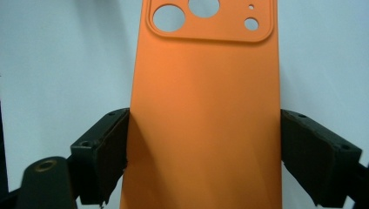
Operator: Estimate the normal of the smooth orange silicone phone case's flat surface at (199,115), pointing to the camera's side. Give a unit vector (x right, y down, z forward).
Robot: (-0.02, -0.16, -0.99)
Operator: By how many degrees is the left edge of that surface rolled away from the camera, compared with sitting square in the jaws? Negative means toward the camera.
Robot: 2
